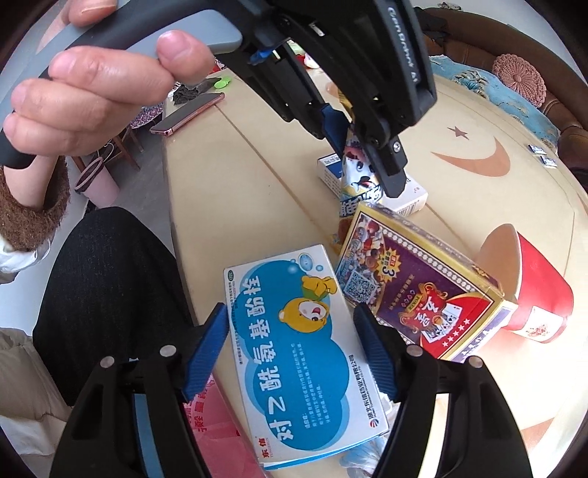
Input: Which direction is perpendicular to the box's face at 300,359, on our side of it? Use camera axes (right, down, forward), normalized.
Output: (-0.10, -0.65, -0.76)
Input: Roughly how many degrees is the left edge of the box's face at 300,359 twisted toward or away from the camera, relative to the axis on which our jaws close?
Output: away by 7°
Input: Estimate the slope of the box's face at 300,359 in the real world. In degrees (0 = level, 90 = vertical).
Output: 7°
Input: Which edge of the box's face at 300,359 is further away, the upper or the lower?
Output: upper
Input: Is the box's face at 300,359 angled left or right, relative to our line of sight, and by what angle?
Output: left by 4°
